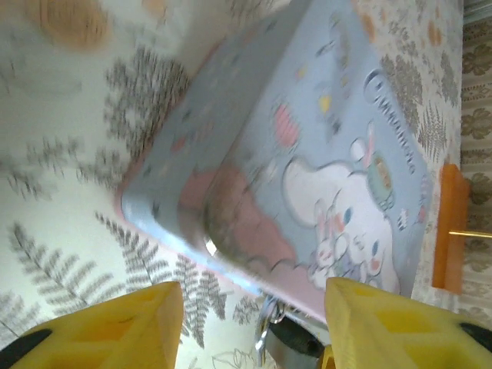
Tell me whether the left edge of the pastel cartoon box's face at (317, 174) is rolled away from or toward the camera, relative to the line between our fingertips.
toward

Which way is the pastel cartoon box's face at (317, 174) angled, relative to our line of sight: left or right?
right

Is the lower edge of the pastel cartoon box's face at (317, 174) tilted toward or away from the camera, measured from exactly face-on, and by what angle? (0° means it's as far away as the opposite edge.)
1 deg away

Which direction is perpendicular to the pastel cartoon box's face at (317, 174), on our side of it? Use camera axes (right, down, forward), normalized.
[0.66, 0.03, -0.75]

